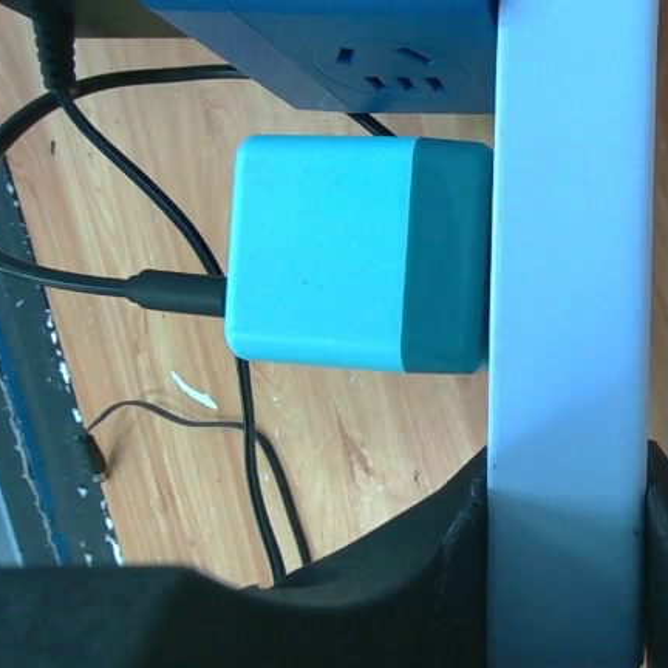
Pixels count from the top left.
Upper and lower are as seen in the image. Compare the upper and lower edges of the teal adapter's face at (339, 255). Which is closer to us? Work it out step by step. Normal (right, down, forward): x=-0.46, y=-0.08, z=-0.89
Result: Lower.
